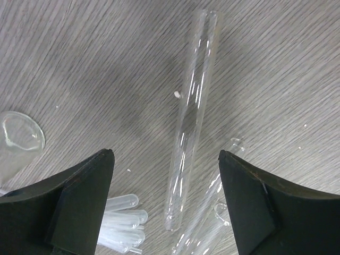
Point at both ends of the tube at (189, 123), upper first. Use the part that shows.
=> (208, 10) and (170, 230)
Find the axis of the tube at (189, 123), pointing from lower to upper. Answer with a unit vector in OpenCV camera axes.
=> [0.12, -0.90, -0.41]
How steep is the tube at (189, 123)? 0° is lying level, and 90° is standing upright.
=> 0°
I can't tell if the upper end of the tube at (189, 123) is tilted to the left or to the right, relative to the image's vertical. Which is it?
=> Right
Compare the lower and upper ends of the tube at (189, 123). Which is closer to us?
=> Upper
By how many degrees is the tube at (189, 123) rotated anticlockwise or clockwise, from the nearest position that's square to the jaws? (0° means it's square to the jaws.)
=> 7° clockwise
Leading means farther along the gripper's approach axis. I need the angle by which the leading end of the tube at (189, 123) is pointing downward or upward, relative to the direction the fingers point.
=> 65° up
